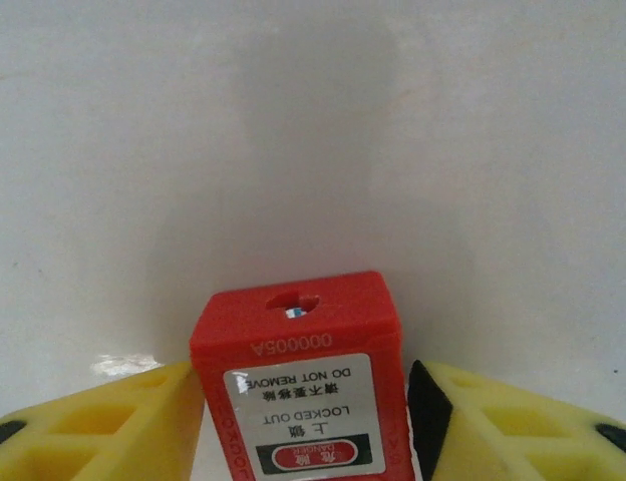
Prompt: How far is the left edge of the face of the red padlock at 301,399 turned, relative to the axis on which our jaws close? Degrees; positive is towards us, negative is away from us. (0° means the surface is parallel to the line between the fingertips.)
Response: 0

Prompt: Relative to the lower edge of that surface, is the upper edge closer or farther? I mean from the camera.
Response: Closer

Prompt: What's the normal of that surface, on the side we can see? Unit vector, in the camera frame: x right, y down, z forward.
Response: x=0.01, y=0.35, z=-0.94

